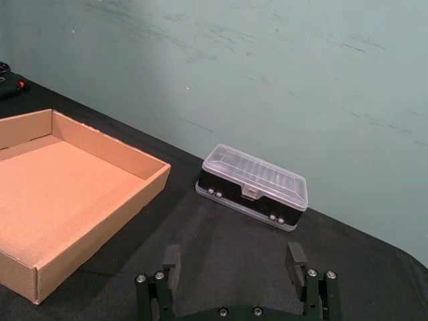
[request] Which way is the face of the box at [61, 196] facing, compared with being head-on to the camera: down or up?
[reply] up
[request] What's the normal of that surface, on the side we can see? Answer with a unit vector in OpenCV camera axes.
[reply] [0.31, -0.84, -0.44]
